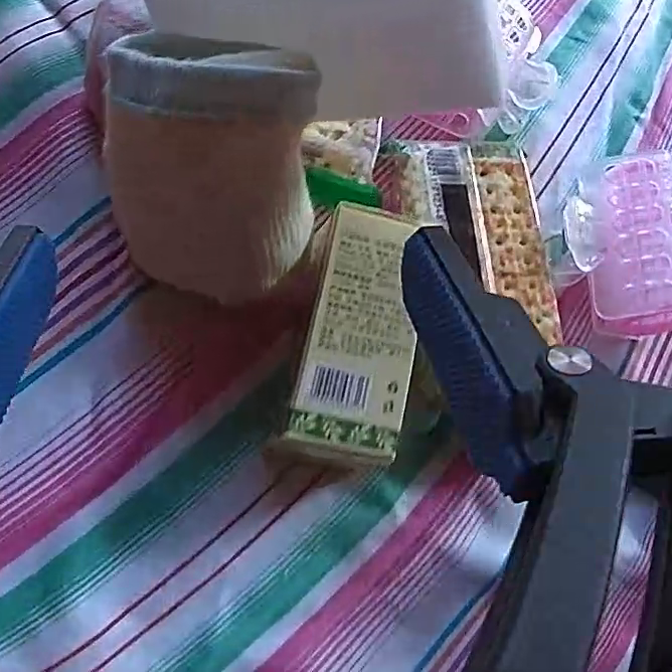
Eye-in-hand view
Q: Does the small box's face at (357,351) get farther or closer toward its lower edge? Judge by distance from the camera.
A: closer
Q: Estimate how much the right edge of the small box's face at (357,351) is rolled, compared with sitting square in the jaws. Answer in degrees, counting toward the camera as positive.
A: -7
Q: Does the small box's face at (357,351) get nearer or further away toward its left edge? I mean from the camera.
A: nearer
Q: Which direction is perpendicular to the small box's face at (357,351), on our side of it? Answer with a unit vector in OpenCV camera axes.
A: (0.29, -0.23, -0.93)
